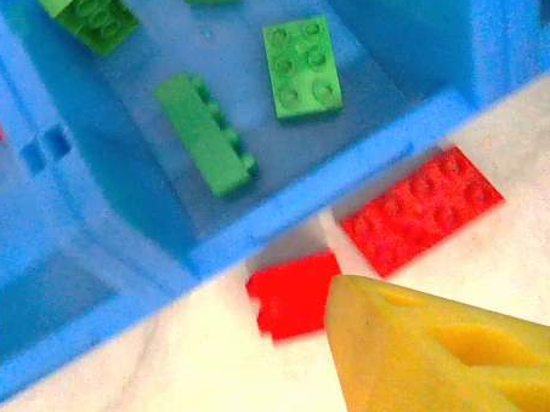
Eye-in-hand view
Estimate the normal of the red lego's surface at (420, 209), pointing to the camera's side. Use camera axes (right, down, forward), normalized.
(0.01, 0.05, -1.00)
